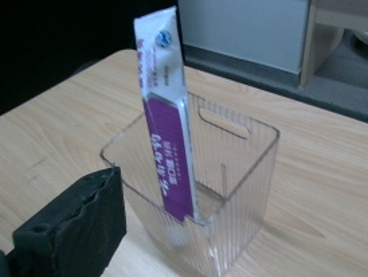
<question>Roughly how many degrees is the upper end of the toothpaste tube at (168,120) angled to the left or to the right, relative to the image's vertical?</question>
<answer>Left by 8°.</answer>
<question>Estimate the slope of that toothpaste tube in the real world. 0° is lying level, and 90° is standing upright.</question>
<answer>55°.</answer>
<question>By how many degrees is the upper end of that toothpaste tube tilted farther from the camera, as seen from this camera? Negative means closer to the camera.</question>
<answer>-4</answer>
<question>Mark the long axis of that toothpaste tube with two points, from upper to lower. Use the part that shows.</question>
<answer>(153,8) and (182,221)</answer>
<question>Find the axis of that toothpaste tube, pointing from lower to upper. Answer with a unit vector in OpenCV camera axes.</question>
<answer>(-0.12, -0.98, -0.13)</answer>
